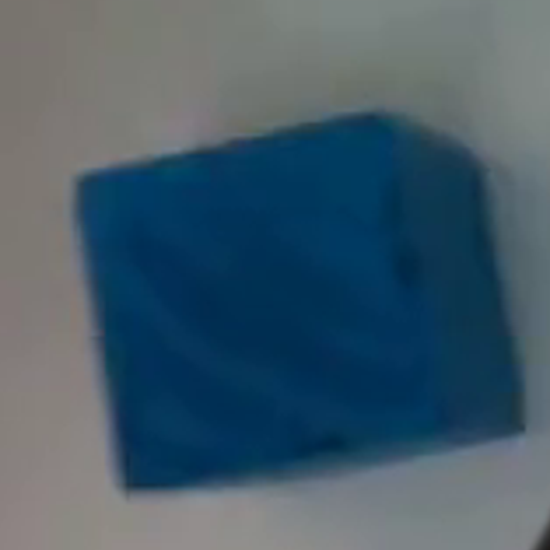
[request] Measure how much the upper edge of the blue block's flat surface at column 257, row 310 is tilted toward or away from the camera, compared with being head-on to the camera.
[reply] Away from the camera by 7°
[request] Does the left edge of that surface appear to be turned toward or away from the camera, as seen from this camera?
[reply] Away from the camera
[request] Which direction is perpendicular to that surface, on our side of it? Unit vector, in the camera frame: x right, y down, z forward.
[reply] (-0.34, -0.12, -0.93)
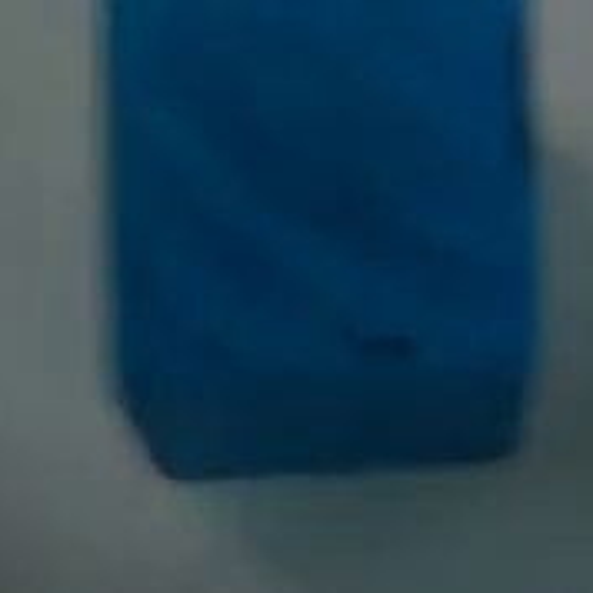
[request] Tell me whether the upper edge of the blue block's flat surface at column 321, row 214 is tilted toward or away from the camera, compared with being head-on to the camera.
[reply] Away from the camera
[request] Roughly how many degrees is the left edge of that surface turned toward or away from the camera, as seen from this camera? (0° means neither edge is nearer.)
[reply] Away from the camera by 4°
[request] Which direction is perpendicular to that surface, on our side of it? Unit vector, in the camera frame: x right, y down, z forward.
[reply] (-0.08, -0.35, -0.93)
